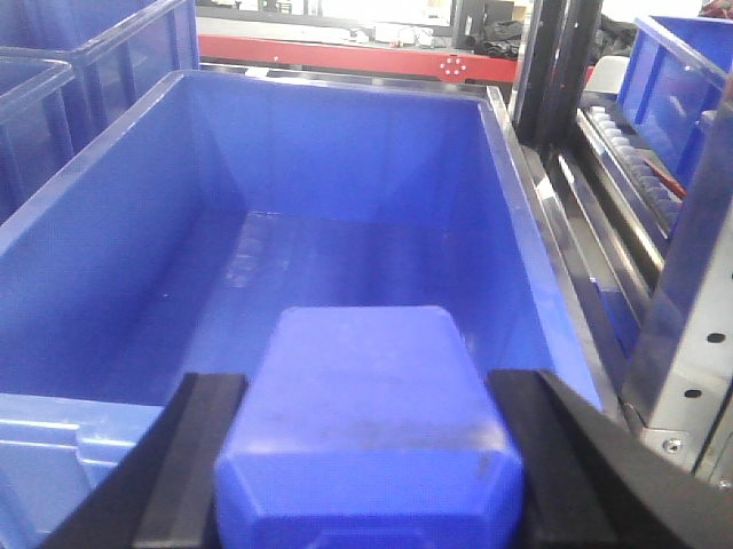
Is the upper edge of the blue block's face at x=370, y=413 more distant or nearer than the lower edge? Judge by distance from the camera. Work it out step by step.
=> Normal (right, down, forward): (0.00, -0.94, -0.35)
Result: More distant
